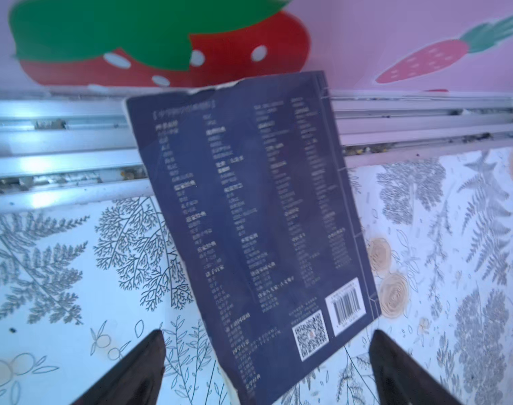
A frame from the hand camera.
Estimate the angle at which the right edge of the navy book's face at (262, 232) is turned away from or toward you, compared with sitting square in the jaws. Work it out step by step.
Normal (right, down, forward): x=0.40, y=0.00, z=-0.92
Line between the fingertips: x=1.00, y=0.00, z=-0.04
Result: away from me by 26 degrees

